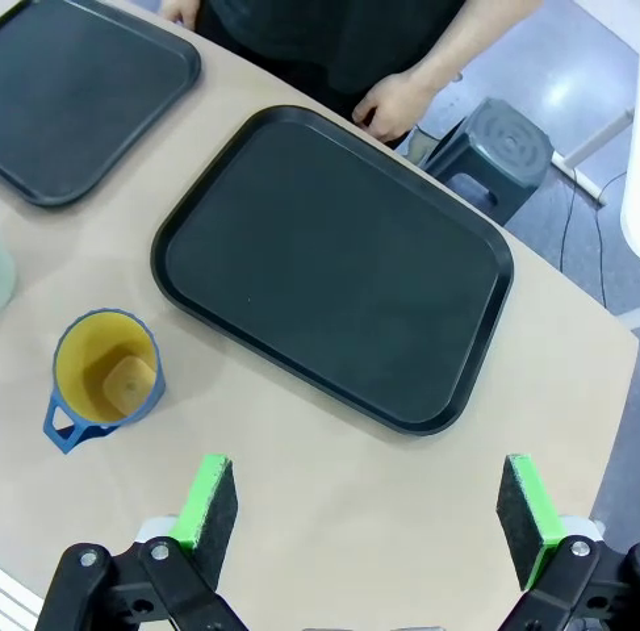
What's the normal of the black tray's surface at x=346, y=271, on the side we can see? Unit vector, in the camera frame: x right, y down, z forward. (0.22, -0.26, -0.94)
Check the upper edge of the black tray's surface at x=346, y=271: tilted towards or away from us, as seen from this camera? Away.
